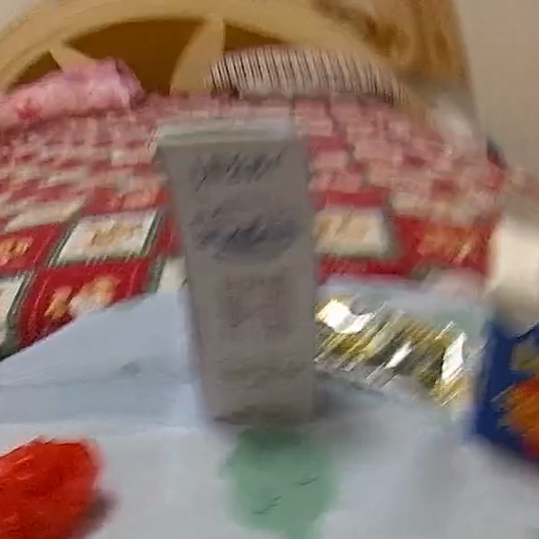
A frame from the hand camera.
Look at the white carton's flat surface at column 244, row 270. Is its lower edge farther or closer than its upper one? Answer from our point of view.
farther
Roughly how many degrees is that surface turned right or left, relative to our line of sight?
right by 6°
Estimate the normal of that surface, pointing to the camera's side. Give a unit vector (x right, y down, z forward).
(0.13, 0.34, -0.93)
